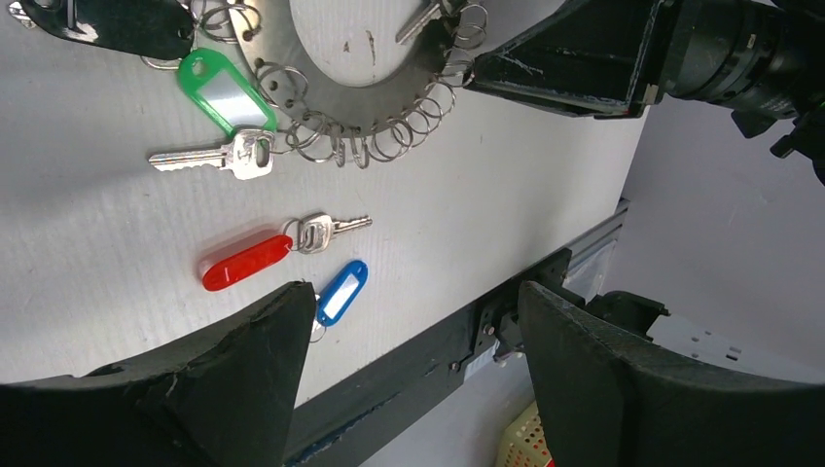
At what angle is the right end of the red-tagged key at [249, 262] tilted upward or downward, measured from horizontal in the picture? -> 26° upward
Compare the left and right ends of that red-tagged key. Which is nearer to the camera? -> the left end
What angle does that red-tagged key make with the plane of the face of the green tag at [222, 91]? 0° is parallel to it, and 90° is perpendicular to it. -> 0°
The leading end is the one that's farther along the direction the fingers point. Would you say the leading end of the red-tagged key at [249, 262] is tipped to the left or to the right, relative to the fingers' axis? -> to the right
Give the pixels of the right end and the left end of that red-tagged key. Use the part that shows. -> [293, 241] and [203, 285]
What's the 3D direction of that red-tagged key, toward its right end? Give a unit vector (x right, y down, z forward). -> x=0.72, y=-0.42, z=0.55
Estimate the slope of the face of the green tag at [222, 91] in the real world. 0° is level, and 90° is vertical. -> 2°
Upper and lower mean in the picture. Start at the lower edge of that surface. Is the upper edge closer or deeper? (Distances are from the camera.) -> closer
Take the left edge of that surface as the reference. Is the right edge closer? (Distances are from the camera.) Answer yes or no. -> no
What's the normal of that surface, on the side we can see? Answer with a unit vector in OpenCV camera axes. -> x=0.69, y=0.43, z=-0.58
